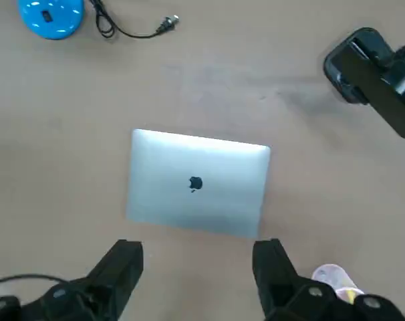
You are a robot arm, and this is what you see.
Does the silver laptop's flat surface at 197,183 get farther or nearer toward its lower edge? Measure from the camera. Farther.
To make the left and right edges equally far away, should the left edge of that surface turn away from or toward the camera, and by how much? Turn it toward the camera by 8°.
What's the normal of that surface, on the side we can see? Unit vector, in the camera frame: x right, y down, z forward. x=-0.12, y=0.13, z=-0.98
